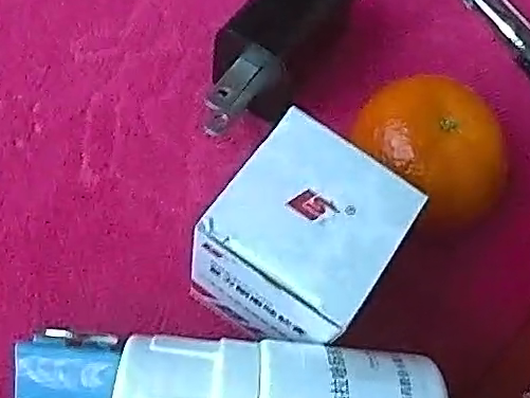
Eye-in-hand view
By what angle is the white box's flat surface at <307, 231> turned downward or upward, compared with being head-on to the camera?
19° upward
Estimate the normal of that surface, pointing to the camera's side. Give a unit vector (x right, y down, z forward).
[0.10, -0.37, -0.92]
